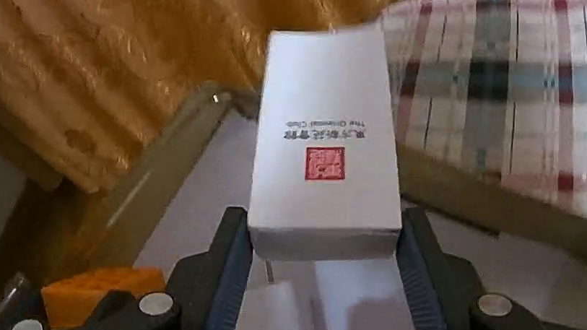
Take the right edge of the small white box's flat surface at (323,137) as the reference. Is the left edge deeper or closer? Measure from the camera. deeper
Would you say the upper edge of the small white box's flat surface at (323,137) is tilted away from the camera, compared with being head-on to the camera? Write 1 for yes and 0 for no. 1
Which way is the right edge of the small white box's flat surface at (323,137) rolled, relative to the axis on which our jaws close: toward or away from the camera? toward the camera
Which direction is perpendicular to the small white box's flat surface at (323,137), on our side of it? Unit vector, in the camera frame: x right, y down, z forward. (-0.19, -0.49, -0.85)
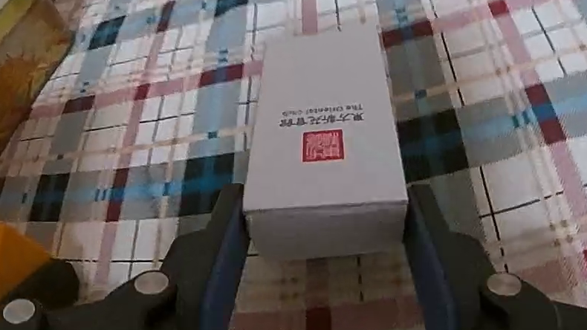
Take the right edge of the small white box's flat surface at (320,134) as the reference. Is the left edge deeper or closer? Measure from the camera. deeper
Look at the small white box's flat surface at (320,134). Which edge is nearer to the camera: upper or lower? the lower edge
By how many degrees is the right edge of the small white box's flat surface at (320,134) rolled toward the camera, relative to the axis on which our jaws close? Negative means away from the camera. 8
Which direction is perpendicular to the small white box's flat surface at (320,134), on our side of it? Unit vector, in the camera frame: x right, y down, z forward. (-0.18, -0.66, -0.73)
